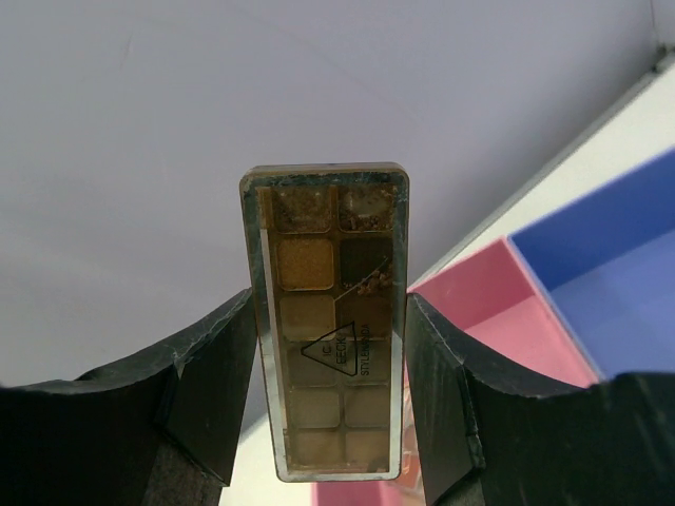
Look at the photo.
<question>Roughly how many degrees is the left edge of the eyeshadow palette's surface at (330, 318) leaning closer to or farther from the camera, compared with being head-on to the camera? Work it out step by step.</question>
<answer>Normal (right, down, forward): (-0.01, 0.34, -0.94)
Result: 1 deg farther from the camera</answer>
